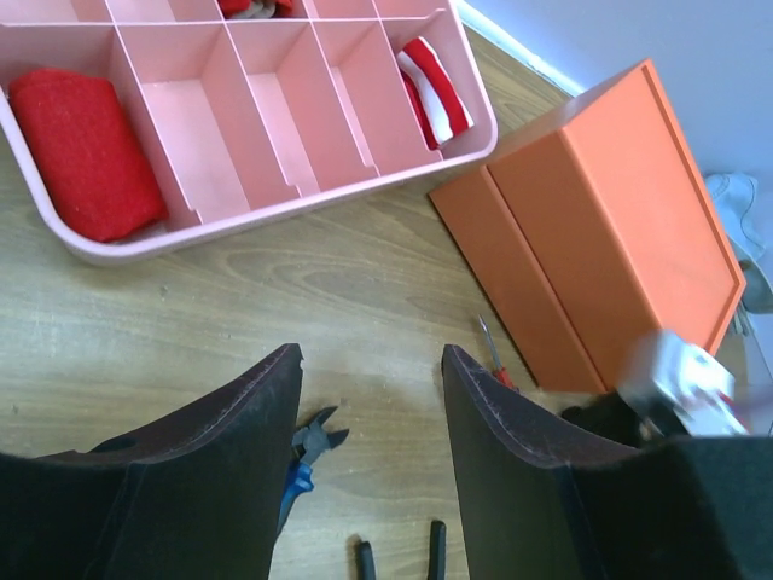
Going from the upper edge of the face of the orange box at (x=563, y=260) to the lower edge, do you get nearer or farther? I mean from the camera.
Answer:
Farther.
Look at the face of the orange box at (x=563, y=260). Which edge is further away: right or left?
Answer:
Left.
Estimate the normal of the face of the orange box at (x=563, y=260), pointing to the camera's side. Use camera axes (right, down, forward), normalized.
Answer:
(-0.64, 0.55, -0.53)
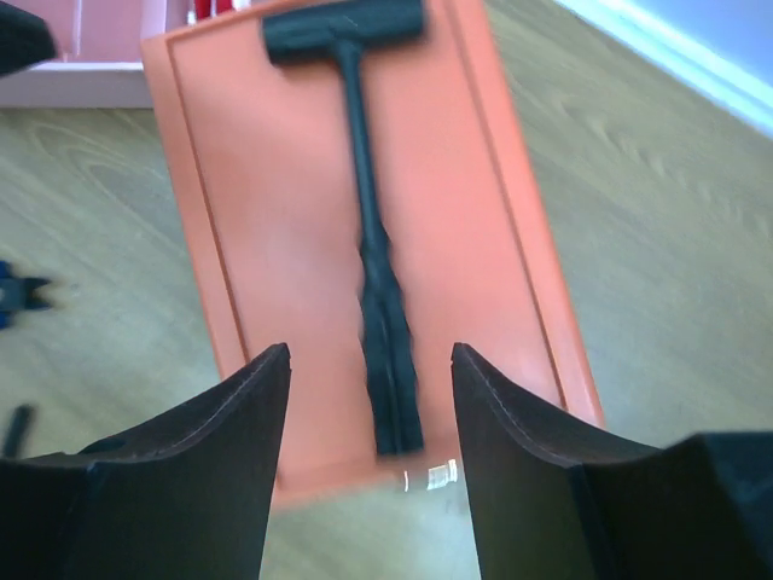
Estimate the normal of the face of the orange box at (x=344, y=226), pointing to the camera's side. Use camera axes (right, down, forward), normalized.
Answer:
(-0.06, -0.03, -1.00)
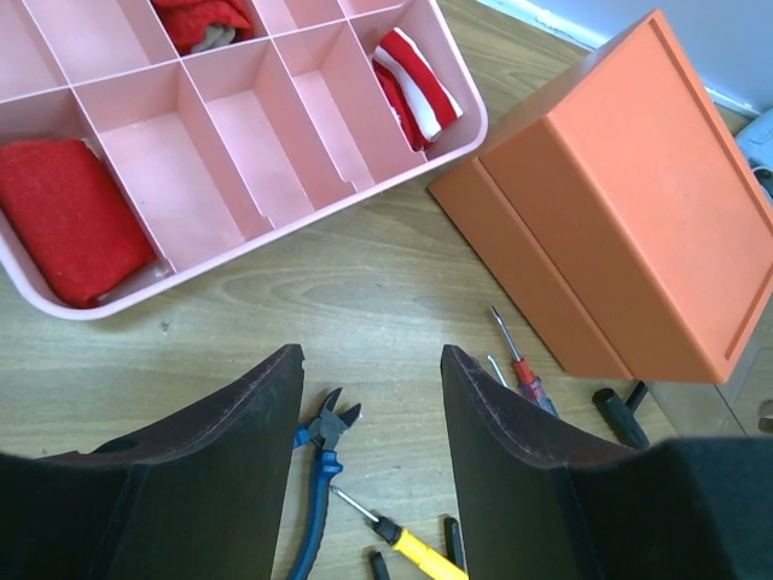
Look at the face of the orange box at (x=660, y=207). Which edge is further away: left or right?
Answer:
Right.
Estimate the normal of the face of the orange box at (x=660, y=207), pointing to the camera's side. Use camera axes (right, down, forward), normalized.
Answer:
(0.44, -0.13, -0.89)
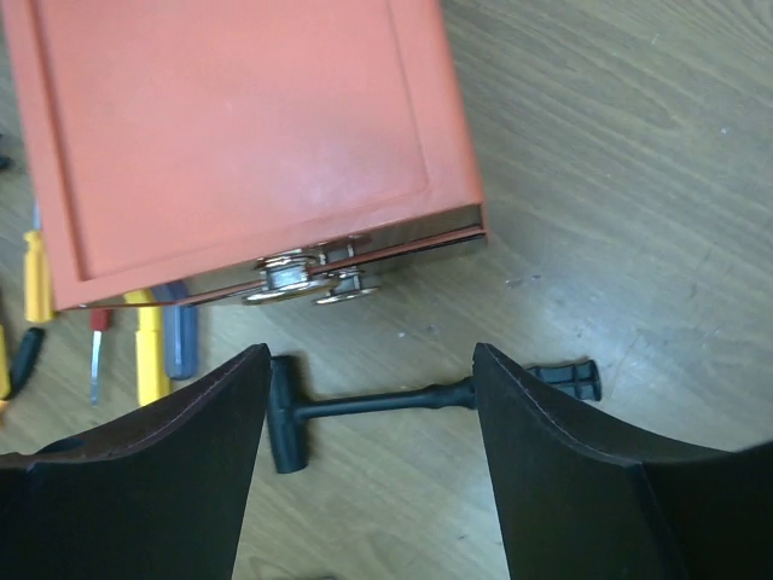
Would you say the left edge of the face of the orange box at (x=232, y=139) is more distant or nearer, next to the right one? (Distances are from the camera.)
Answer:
More distant.
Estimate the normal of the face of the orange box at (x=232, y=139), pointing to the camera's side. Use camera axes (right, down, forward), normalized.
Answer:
(-0.22, -0.01, -0.98)
